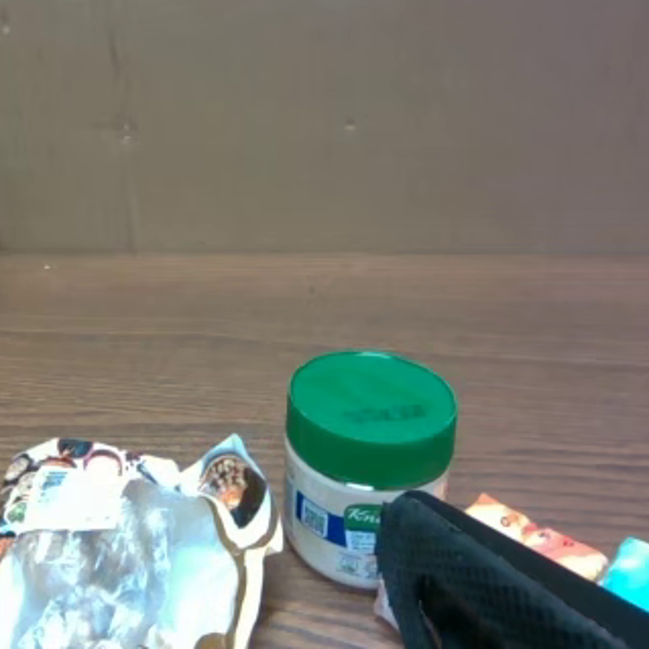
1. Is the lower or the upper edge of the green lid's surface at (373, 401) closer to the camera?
lower
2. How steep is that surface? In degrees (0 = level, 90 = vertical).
1 deg
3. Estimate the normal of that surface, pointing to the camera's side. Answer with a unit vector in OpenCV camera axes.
[0.03, -0.86, -0.51]
